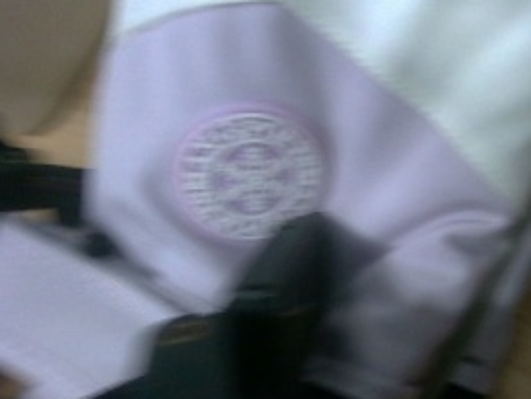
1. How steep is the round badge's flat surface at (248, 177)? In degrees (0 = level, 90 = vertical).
25°.
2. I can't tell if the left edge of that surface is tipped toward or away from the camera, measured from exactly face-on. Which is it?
Away from the camera.
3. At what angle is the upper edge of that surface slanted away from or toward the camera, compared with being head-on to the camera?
Away from the camera by 6°.
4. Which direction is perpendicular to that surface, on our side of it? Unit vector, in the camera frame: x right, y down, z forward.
x=-0.38, y=-0.06, z=-0.92
